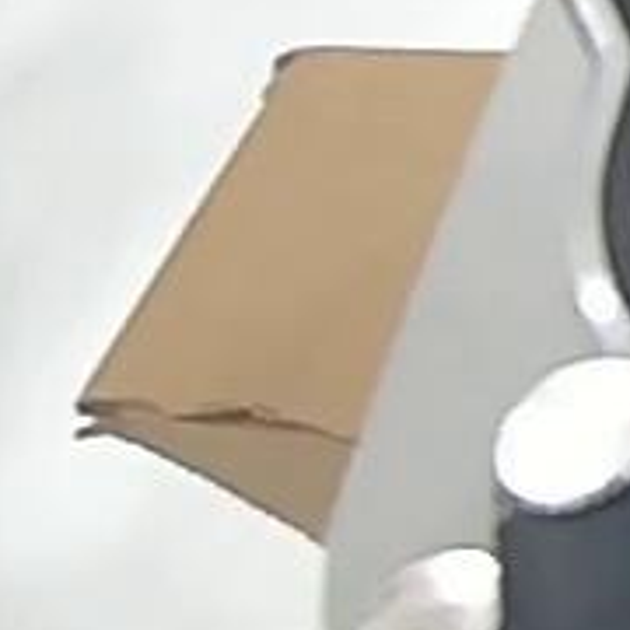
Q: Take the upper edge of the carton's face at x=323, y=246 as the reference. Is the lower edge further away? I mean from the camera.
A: no
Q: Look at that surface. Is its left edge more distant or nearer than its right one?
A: more distant
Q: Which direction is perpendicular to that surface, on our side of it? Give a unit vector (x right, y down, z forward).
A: (-0.69, -0.39, -0.61)
